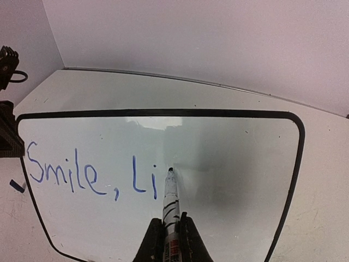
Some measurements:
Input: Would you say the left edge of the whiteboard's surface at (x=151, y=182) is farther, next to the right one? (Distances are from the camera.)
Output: yes
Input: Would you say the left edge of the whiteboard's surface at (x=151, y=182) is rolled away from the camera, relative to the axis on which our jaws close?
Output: yes
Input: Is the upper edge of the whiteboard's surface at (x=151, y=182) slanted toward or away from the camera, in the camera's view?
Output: toward
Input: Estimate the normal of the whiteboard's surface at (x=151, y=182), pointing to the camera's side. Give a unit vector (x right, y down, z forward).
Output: [-0.13, 0.20, -0.97]
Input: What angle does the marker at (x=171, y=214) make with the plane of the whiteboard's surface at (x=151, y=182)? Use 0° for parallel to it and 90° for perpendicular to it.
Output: 81°
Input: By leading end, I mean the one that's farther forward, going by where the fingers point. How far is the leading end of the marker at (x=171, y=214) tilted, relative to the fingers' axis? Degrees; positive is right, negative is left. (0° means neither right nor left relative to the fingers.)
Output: 0
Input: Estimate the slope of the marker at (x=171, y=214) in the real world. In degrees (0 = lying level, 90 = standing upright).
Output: 36°
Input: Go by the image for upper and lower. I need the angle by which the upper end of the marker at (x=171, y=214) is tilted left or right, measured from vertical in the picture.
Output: 0°
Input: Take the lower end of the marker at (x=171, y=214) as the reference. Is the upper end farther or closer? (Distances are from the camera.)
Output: farther
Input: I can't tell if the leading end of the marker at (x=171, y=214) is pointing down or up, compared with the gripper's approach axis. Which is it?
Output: down
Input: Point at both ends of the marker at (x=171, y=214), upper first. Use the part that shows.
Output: (x=171, y=167) and (x=171, y=261)
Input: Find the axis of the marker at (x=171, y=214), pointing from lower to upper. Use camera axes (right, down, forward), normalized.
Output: [-0.02, -0.17, 0.98]
